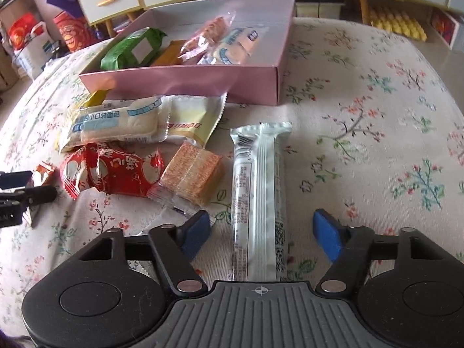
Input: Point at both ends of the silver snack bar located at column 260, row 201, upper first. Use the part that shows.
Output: column 259, row 121 and column 261, row 281
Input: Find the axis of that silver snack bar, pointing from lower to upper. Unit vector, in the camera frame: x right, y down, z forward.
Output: [0.06, -0.84, 0.55]
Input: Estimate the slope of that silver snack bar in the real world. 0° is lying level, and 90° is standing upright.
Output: 2 degrees
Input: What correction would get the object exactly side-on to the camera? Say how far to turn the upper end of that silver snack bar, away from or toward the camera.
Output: turn it 30 degrees toward the camera
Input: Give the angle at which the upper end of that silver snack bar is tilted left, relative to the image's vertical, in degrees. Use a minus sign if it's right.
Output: 1
